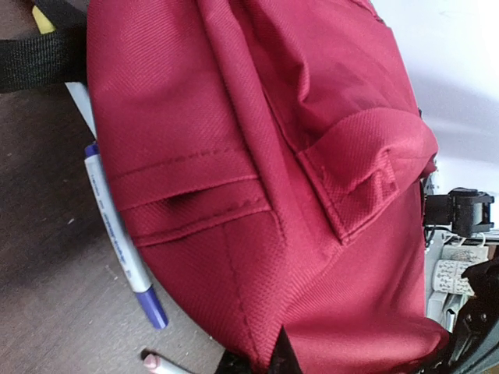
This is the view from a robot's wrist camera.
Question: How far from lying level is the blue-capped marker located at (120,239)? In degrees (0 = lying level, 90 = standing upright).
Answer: 1 deg

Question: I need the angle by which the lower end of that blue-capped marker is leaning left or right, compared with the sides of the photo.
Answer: right by 24 deg

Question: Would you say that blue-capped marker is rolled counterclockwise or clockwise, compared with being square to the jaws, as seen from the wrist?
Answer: counterclockwise

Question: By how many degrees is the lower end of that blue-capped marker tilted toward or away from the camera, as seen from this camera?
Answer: away by 10 deg

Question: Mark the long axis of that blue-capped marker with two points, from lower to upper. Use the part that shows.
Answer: (165,326) and (86,146)

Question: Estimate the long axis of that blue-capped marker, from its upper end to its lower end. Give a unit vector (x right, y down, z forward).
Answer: [0.32, 0.94, 0.15]

